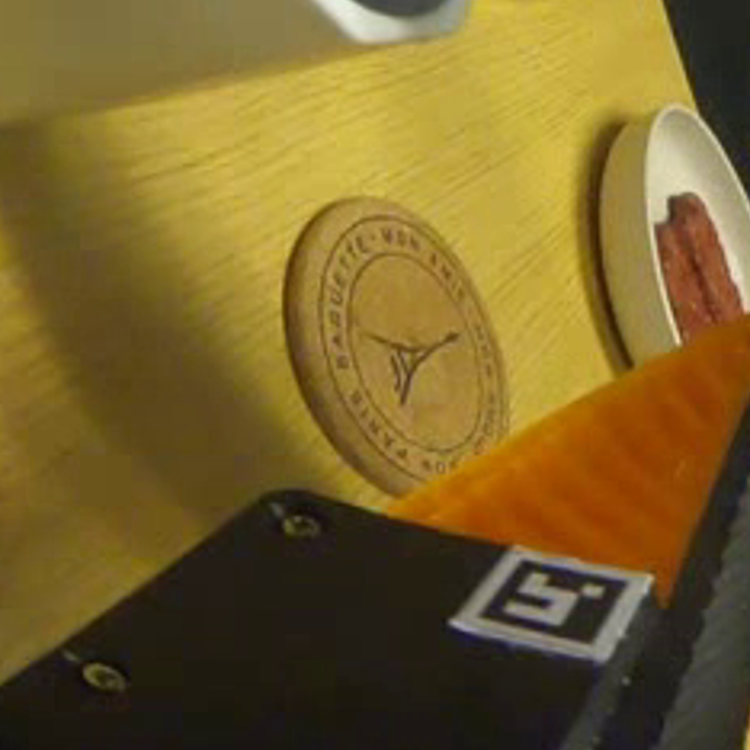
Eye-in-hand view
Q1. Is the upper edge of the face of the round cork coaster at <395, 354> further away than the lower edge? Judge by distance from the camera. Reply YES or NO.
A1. YES

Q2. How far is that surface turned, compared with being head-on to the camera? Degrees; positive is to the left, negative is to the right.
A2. -53

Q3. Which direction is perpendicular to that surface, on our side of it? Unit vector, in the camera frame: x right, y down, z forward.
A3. (0.77, -0.16, -0.61)

